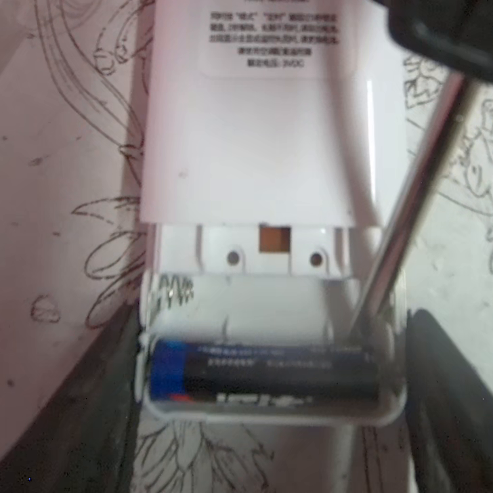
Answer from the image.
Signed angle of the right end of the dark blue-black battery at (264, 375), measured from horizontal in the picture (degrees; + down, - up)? 1
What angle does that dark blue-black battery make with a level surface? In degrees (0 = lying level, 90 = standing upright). 0°.
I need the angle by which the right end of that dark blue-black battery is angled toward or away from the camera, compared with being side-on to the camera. 1° toward the camera.
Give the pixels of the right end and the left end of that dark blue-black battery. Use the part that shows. (379, 376) and (148, 373)
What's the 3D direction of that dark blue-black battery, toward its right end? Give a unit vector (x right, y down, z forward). (1.00, 0.02, -0.06)
